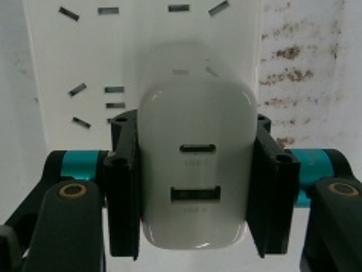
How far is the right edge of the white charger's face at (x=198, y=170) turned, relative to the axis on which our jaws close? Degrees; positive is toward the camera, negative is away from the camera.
-2
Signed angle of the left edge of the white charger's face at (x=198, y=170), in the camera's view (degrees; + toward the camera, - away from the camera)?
11
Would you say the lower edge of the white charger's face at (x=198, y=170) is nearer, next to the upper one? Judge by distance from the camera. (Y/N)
N
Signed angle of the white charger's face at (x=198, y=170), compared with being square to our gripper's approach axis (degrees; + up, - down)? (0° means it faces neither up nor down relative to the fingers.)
-2
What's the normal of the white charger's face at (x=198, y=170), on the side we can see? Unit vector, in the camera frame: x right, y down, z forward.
x=0.12, y=0.38, z=-0.92
